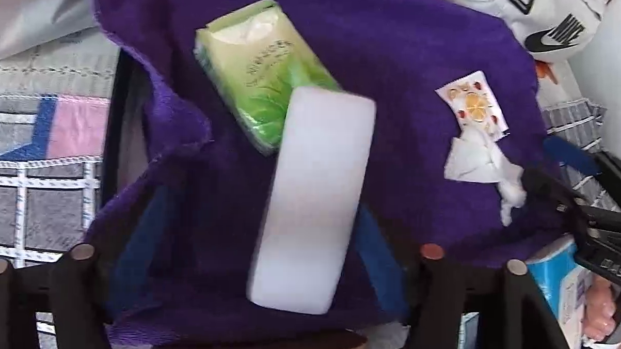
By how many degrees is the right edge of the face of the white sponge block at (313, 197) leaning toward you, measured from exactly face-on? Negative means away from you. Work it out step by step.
Normal (right, down, forward): x=0.12, y=0.02, z=-0.99
Result: -7
